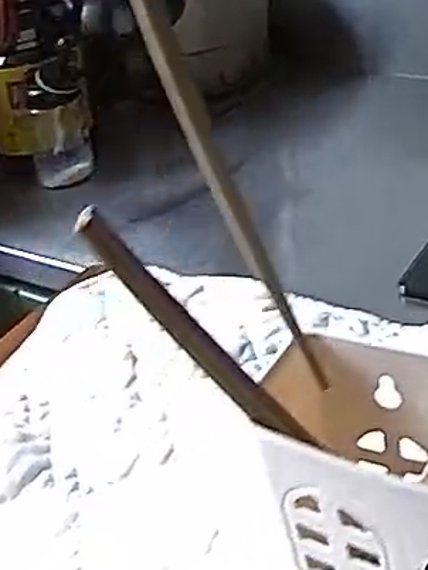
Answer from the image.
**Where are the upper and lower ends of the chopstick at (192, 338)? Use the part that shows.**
(80, 214) and (312, 455)

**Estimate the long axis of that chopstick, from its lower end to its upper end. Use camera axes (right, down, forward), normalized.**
x=-0.64, y=-0.68, z=-0.35

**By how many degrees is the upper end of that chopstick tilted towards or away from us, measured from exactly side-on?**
23 degrees towards

